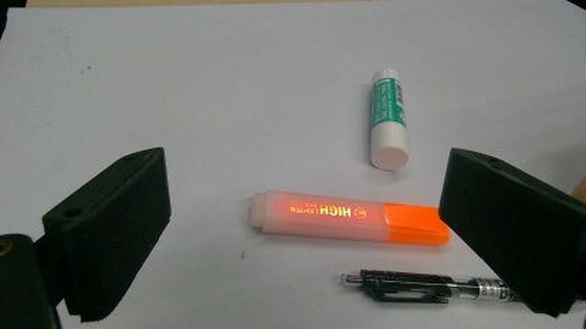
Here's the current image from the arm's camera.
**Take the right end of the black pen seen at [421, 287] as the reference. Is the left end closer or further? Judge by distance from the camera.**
closer

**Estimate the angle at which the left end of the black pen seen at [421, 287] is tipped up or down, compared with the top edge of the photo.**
3° up

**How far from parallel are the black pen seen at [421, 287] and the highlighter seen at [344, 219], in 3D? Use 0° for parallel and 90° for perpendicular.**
1°

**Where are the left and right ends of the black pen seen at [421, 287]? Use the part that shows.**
[341, 283] and [518, 292]

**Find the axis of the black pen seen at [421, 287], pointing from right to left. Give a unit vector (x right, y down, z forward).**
[-0.98, -0.10, -0.15]

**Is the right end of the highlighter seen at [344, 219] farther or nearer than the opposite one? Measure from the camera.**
farther

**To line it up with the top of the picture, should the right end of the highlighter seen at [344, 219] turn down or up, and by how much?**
turn it 6° up

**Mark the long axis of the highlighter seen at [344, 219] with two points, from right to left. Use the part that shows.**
[449, 229] and [251, 209]

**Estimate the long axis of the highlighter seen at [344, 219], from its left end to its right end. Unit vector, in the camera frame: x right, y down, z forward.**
[0.98, 0.12, 0.14]

